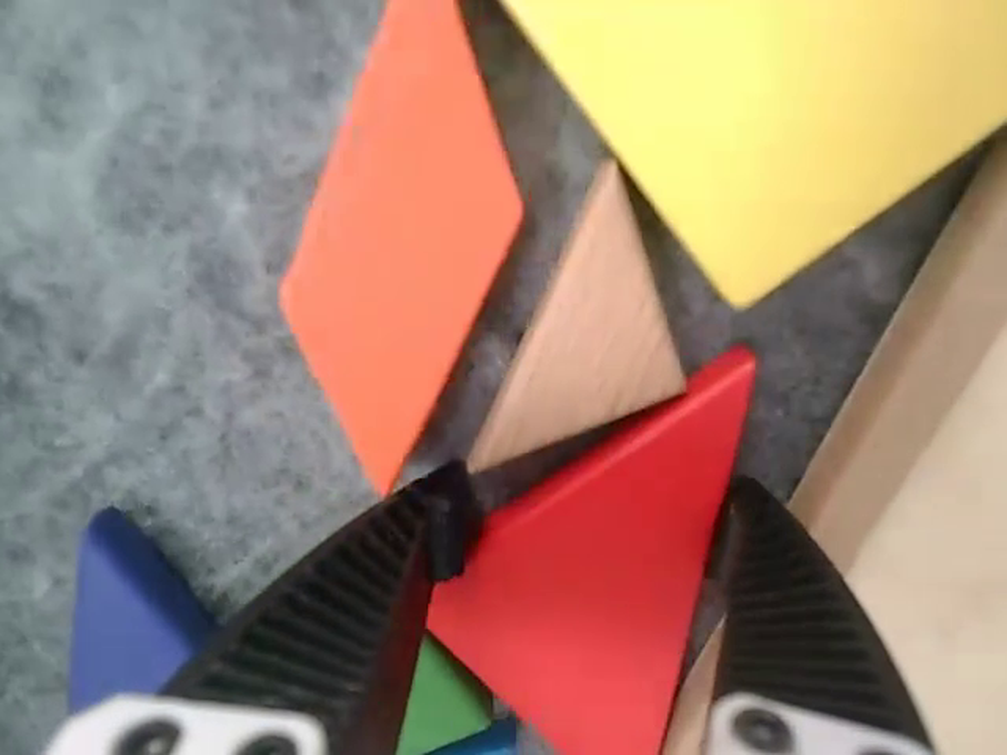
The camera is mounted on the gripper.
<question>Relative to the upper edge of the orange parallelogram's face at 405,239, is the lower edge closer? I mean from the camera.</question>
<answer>no</answer>
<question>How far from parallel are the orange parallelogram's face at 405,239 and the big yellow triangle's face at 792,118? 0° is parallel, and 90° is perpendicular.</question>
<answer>2 deg</answer>
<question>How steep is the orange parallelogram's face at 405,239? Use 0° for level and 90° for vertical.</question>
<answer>2 deg</answer>
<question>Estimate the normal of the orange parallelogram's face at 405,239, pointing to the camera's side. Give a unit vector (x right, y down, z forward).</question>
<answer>(0.02, 0.37, -0.93)</answer>
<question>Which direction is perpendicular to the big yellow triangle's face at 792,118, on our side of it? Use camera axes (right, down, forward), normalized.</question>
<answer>(-0.01, 0.36, -0.93)</answer>
